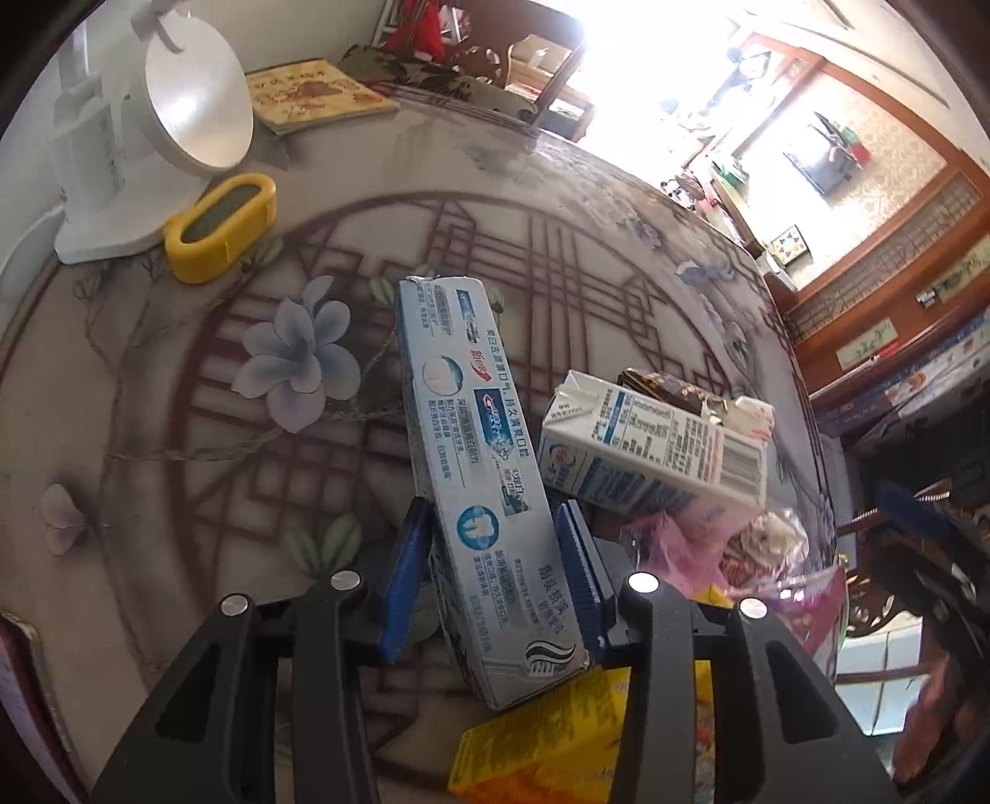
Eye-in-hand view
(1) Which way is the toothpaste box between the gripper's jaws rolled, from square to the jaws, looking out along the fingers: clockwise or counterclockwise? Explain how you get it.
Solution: Ends: upper <434, 272>; lower <534, 702>
Axis, lower to upper (right, down, forward): x=-0.23, y=-0.92, z=0.31
Fingers: x=-0.01, y=-0.23, z=0.97
Result: counterclockwise
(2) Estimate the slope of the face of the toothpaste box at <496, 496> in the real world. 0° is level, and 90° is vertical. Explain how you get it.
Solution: Normal (right, down, forward): x=0.37, y=-0.39, z=-0.85
Up: x=0.37, y=-0.42, z=-0.83
Result: 2 deg
